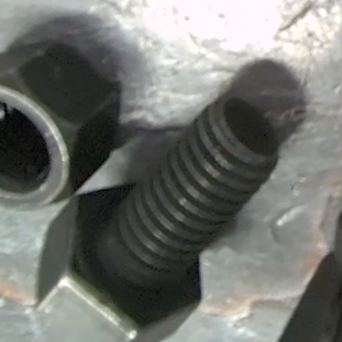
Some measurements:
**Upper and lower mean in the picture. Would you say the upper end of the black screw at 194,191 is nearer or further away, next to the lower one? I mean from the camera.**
Nearer

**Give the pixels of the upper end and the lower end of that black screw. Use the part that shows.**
261,111 and 115,284

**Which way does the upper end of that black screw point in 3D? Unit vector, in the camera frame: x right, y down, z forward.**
(0.56, -0.66, -0.49)

